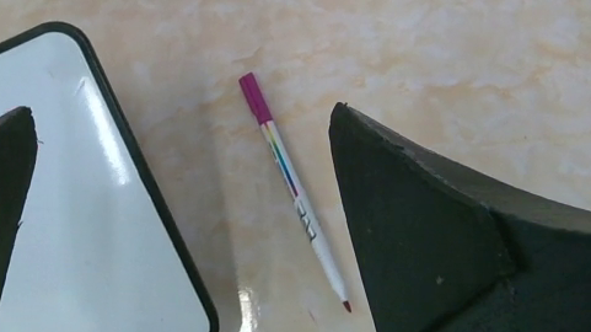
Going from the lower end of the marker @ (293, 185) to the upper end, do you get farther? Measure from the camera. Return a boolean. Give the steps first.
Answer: Ends: upper (245, 75); lower (349, 312)
Axis, lower to upper (right, down, forward): (-0.39, -0.89, 0.23)
Result: True
